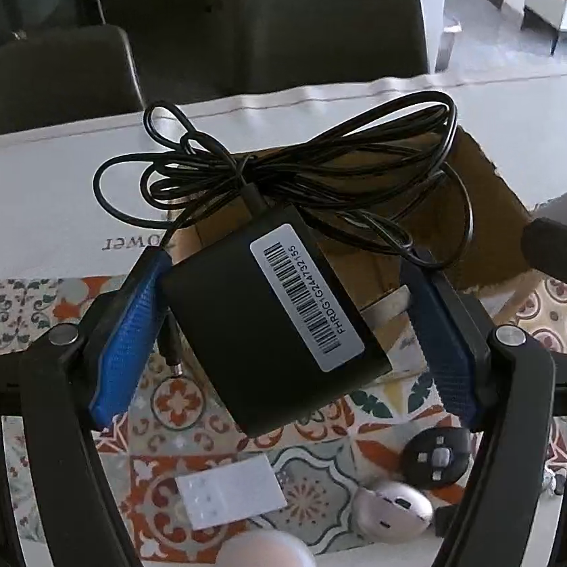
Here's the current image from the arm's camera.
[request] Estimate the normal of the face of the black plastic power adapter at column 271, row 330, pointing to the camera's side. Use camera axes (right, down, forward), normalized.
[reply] x=-0.08, y=-0.04, z=-1.00
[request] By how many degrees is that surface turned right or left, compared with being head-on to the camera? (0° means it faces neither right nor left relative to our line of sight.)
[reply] 6° left
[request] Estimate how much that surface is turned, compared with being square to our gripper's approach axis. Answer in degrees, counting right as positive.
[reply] -6
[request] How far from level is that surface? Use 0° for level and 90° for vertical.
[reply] 27°
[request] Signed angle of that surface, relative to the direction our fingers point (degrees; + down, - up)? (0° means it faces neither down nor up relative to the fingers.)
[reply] -36
